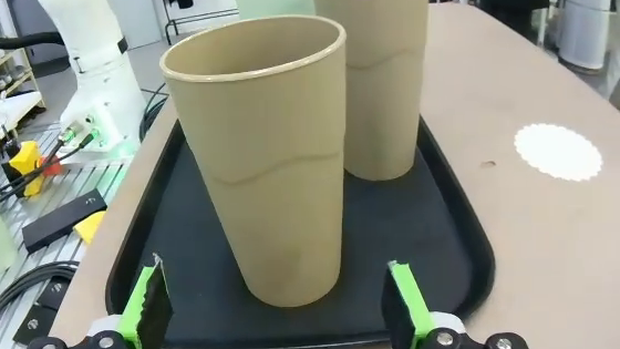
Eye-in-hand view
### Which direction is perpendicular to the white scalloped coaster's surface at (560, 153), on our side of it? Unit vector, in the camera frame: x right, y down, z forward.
[-0.08, -0.80, -0.60]

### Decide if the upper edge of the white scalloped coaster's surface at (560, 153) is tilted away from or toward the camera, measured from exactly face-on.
Away from the camera.

